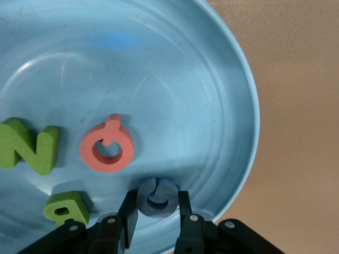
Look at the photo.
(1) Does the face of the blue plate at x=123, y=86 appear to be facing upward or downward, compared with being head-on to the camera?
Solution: down
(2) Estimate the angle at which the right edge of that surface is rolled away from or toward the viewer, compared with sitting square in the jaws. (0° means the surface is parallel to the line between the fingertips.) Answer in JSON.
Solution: {"direction": "away", "degrees": 6}
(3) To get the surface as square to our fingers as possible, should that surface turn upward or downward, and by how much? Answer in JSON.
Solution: {"turn": "up", "degrees": 20}
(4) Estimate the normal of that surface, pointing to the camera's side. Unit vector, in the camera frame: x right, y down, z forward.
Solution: (0.11, 0.43, -0.89)
